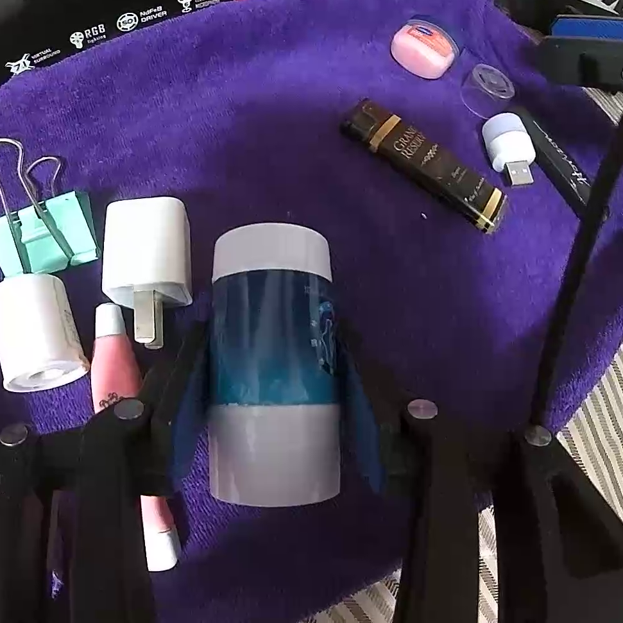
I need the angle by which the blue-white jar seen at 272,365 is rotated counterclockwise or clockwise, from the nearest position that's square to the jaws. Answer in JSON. {"direction": "counterclockwise", "degrees": 2}
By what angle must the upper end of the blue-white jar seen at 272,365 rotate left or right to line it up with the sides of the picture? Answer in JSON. {"turn": "right", "degrees": 1}
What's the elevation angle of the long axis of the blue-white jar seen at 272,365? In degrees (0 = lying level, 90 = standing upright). 0 deg
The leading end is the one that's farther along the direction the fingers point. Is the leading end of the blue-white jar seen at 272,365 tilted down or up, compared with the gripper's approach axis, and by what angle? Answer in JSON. {"direction": "up", "degrees": 50}
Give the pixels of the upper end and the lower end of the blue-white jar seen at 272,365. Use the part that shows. 269,223 and 275,506
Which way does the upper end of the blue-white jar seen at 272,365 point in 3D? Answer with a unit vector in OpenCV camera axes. (-0.05, -0.97, 0.23)
